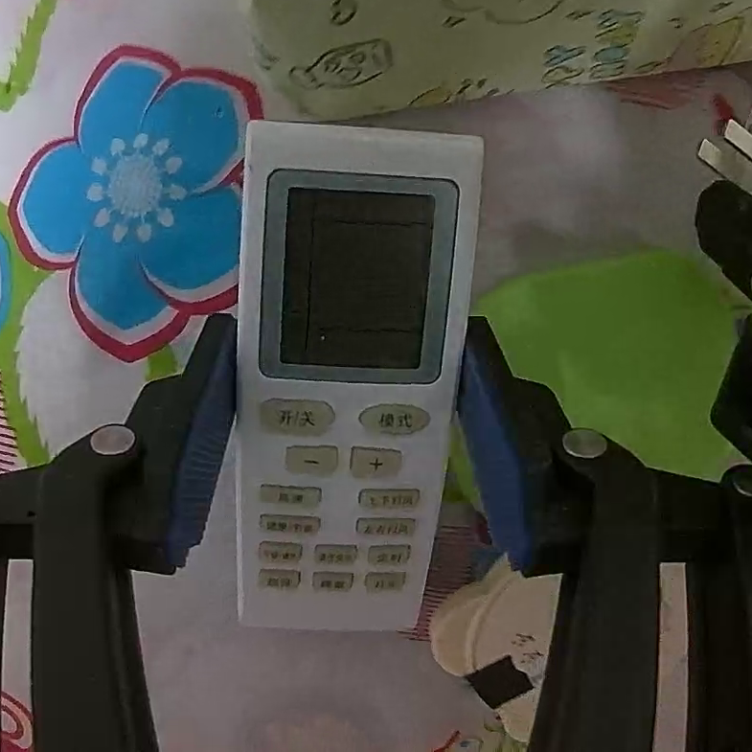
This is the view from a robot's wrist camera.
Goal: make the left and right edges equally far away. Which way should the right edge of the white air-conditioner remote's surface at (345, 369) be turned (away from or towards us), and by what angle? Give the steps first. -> Normal (right, down, forward): (0.07, 0.31, -0.95)
Result: Turn it towards us by 1 degree
